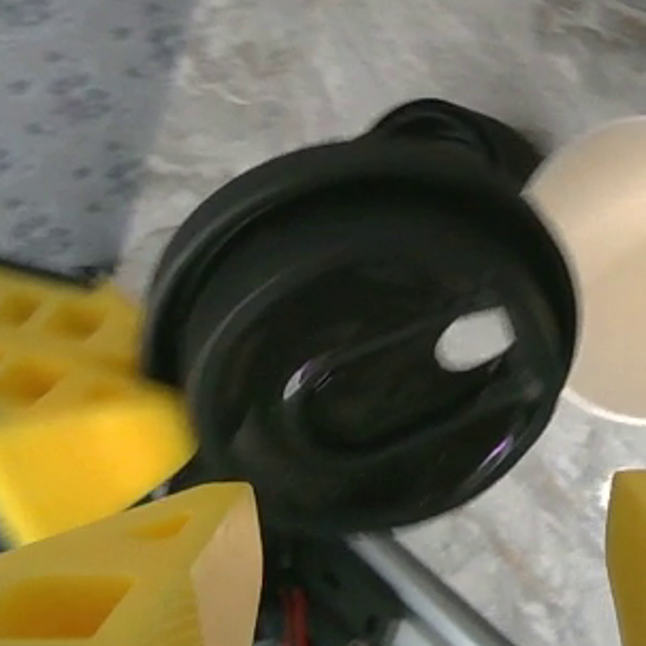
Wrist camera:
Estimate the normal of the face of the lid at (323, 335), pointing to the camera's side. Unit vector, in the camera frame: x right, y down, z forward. [0.10, 0.48, -0.87]
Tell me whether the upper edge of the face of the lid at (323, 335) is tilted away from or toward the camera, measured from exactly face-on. toward the camera
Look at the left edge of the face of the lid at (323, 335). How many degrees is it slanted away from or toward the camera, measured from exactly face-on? 7 deg toward the camera
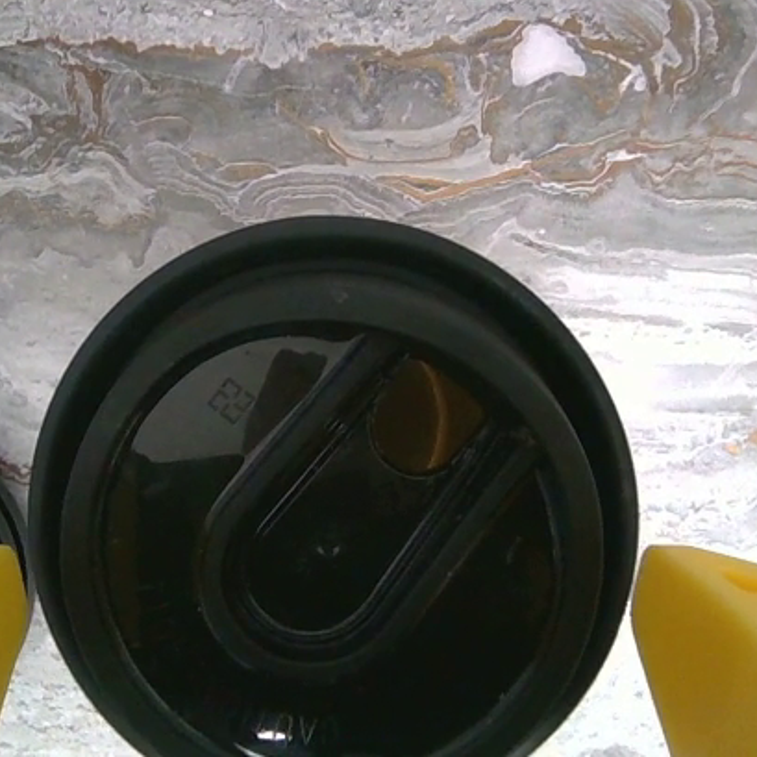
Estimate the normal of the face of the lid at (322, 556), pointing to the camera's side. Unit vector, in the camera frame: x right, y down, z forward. [0.08, 0.12, -0.99]
